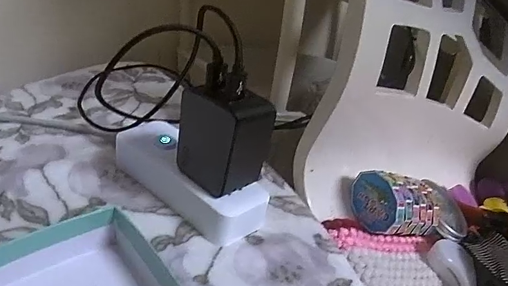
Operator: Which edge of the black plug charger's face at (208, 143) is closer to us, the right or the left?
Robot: The right edge.
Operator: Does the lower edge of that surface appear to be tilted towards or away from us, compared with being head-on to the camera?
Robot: Away from us.
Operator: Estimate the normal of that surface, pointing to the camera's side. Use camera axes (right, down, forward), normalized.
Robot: [-0.60, 0.28, -0.75]
